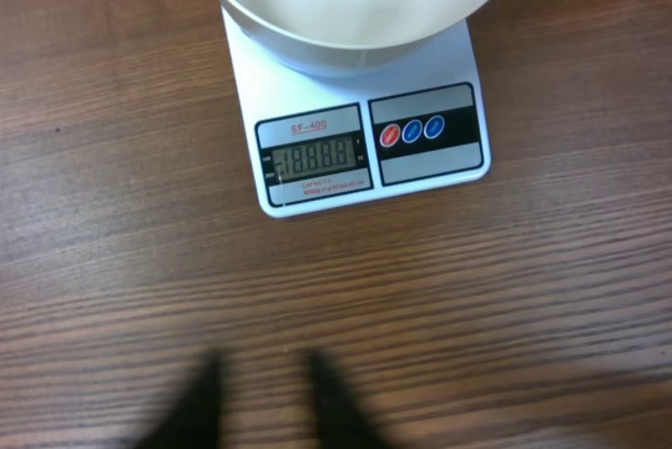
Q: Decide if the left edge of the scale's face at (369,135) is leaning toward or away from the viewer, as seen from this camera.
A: toward the viewer
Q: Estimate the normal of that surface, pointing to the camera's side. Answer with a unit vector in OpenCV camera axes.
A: (0.14, 0.04, -0.99)
